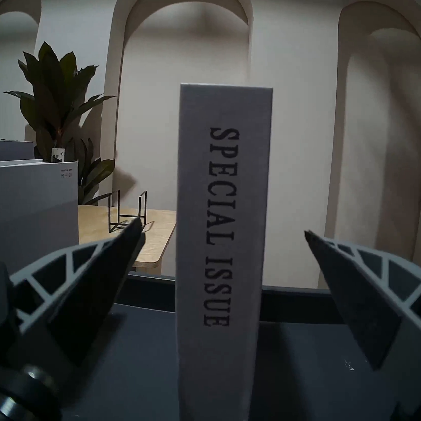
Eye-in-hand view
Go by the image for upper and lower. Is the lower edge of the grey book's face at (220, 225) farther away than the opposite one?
yes
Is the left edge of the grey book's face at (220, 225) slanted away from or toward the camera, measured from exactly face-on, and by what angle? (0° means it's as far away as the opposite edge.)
2° away from the camera
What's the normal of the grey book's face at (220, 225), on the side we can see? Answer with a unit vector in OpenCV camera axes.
(-0.07, 0.26, -0.96)
